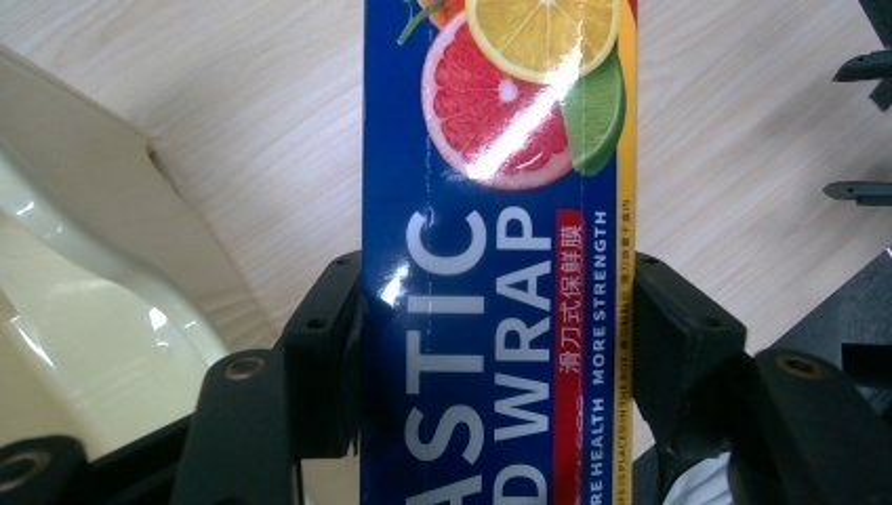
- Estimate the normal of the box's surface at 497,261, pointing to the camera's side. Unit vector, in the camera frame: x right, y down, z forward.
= (0.00, 0.00, -1.00)
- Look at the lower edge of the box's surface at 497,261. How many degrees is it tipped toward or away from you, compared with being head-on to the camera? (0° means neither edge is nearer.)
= 1 degree away
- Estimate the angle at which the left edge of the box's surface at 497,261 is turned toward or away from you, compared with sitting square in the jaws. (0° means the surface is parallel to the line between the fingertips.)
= 0 degrees
